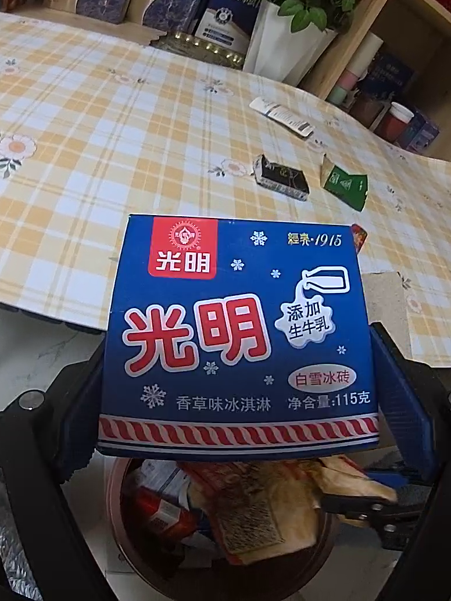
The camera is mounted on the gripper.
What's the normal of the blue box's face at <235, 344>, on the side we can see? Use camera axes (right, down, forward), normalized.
[0.05, -0.41, -0.91]
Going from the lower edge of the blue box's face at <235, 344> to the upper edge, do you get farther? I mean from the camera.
yep
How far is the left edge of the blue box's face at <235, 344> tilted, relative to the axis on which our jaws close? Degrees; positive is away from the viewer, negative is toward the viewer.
-5
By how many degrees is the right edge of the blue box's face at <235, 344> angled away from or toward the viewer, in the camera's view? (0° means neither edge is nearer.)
away from the viewer by 5 deg
